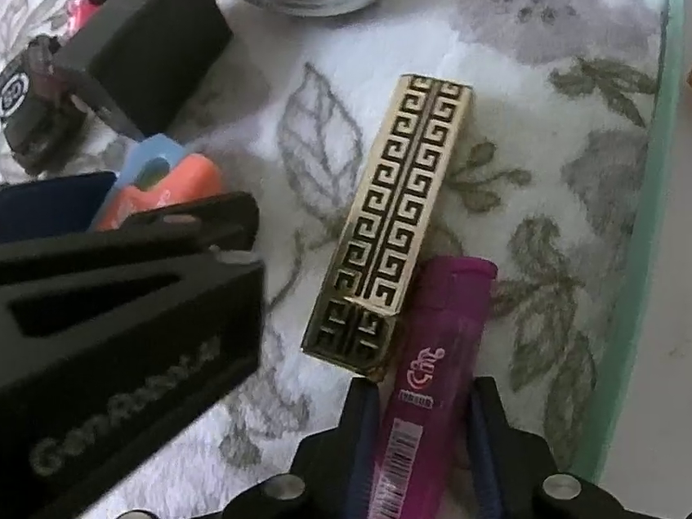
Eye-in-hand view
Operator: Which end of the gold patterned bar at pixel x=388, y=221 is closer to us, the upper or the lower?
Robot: the lower end
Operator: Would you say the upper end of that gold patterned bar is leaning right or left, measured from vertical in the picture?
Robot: right
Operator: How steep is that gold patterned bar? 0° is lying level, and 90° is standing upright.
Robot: 0 degrees
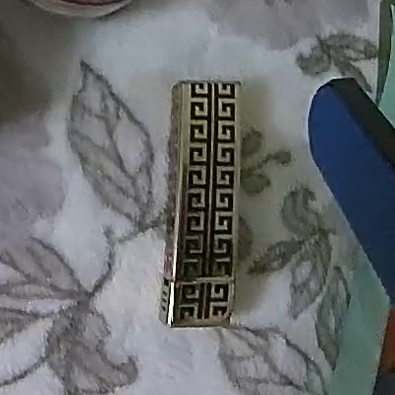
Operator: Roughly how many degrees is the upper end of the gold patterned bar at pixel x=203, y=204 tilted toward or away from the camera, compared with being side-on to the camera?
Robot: 2 degrees away from the camera
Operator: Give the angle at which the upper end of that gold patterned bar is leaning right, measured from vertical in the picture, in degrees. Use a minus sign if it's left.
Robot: 2
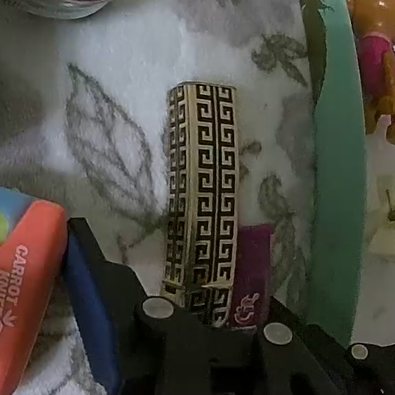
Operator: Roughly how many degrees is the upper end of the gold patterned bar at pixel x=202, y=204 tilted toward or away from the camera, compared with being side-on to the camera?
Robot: 2 degrees away from the camera
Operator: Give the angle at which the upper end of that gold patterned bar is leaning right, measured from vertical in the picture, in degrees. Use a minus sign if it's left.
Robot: 2
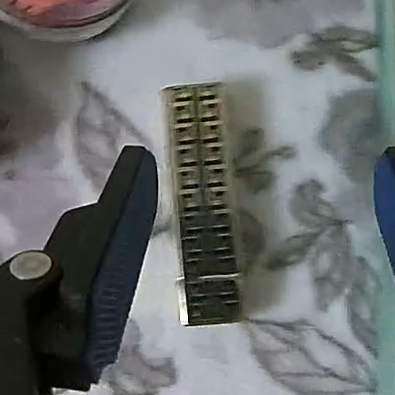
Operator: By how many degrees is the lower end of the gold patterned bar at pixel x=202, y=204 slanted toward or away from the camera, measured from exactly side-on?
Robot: 5 degrees toward the camera
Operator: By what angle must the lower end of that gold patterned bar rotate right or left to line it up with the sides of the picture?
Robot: turn it 6 degrees left
